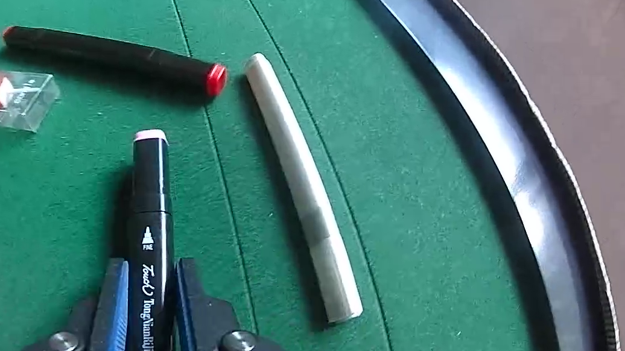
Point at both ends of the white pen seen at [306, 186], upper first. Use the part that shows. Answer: [252, 55] and [346, 321]
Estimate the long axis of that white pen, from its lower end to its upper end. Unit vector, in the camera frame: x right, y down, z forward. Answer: [-0.33, -0.84, 0.43]
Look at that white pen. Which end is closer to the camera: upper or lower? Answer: The lower end
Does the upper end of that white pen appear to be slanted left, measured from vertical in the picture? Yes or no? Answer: Yes
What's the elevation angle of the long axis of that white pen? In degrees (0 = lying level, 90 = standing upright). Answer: 0 degrees
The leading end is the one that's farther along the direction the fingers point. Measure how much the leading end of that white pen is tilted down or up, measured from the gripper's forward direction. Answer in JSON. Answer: {"direction": "up", "degrees": 43}
